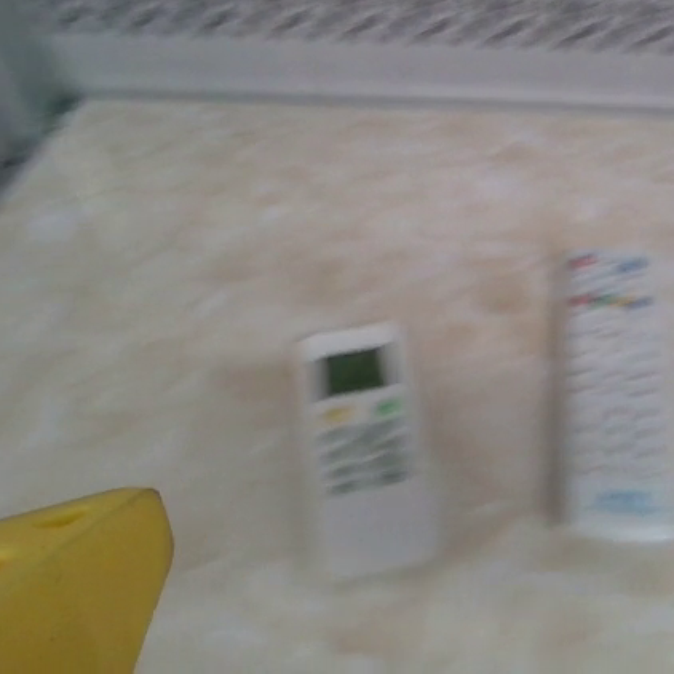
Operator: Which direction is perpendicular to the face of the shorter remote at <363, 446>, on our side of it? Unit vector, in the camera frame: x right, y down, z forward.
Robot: [-0.12, -0.60, -0.79]
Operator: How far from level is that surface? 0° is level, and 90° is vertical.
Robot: 2°.
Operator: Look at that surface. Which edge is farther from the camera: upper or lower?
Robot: The upper edge.
